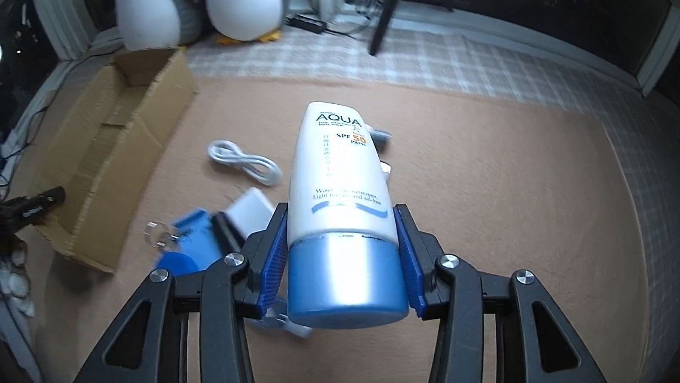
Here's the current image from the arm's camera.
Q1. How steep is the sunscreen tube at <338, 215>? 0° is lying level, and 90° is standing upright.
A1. 7°.

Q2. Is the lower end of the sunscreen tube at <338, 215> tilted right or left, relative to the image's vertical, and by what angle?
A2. Right by 4°.

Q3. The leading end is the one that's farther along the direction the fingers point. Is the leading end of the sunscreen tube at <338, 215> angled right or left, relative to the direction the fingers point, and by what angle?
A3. Left by 5°.

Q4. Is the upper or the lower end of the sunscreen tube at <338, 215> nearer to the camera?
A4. Lower.

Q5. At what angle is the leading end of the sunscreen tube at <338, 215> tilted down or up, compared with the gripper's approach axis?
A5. Up by 32°.

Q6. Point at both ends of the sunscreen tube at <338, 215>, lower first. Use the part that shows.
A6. <346, 329> and <330, 100>

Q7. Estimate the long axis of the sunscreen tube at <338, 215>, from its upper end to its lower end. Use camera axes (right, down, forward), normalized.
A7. (0.07, 0.84, -0.54)

